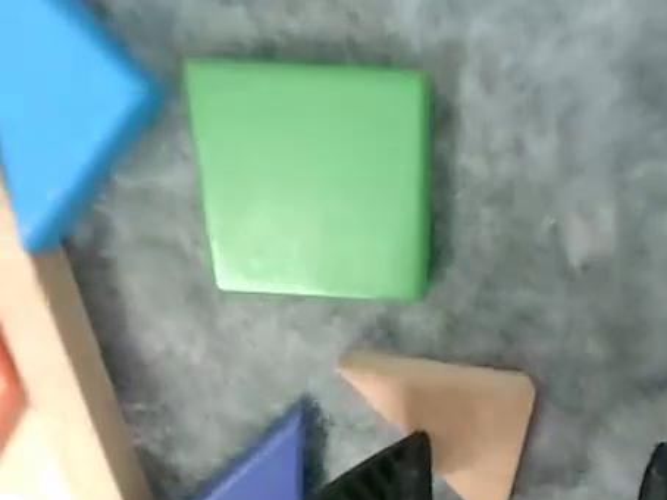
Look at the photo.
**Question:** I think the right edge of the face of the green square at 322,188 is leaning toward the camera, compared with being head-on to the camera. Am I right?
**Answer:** Yes.

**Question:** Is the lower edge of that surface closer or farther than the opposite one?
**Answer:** Farther.

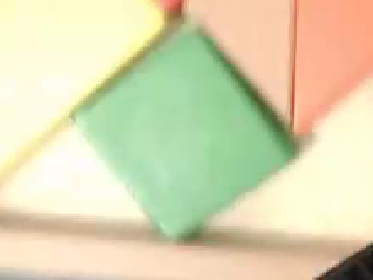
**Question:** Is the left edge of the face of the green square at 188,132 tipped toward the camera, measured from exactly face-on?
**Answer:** No.

